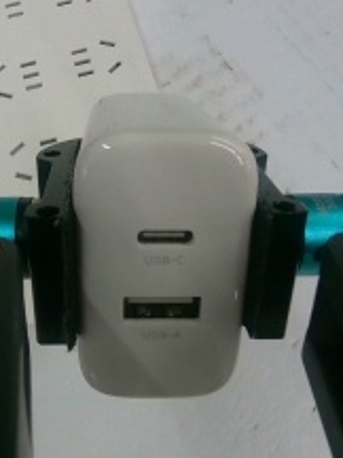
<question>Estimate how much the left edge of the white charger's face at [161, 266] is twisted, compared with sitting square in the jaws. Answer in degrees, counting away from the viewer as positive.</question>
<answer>1</answer>
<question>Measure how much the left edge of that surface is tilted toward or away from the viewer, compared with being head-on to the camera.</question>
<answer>6 deg toward the viewer</answer>
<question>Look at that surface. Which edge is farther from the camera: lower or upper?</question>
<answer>the lower edge</answer>
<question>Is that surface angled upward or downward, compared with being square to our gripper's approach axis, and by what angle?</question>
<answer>2 deg downward</answer>
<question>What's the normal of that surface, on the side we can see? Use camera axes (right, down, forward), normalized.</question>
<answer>[0.12, 0.40, -0.91]</answer>
